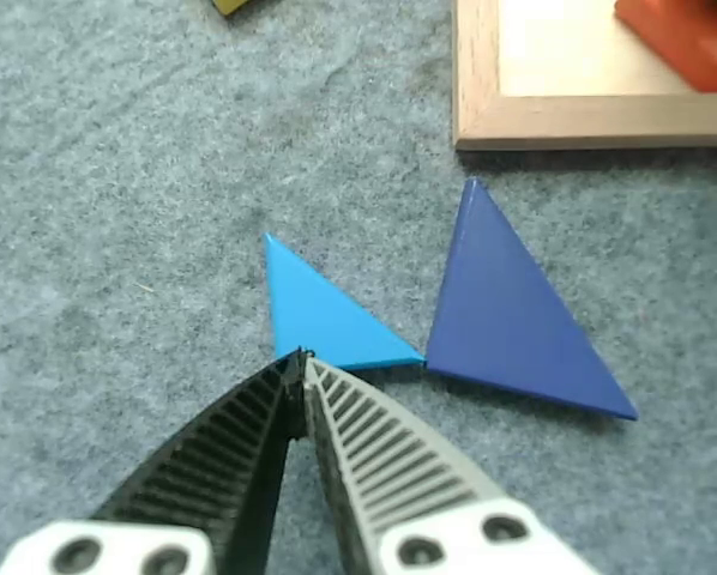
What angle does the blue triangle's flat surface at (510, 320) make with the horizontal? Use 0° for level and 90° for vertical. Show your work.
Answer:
Normal (right, down, forward): [-0.04, -0.08, -1.00]
Up: [-0.03, -0.07, -1.00]
Result: 1 degree
